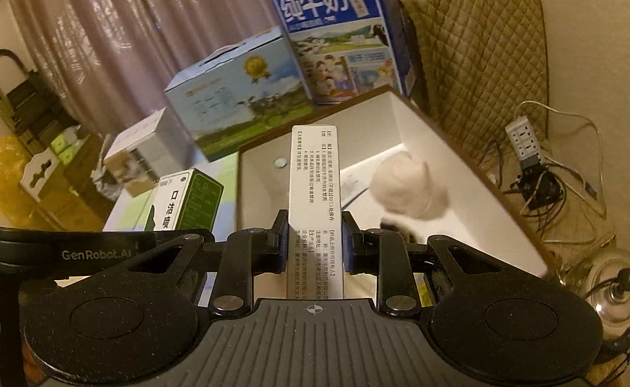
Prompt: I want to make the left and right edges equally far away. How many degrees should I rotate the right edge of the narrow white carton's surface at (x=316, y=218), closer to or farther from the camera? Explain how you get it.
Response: Normal (right, down, forward): x=-0.01, y=-0.42, z=-0.91
Result: 0 degrees

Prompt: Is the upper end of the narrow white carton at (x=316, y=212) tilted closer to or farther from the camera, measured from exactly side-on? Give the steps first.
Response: Ends: upper (x=314, y=125); lower (x=317, y=299)
Axis, lower to upper (right, down, forward): x=-0.01, y=-0.91, z=0.42
Result: farther from the camera

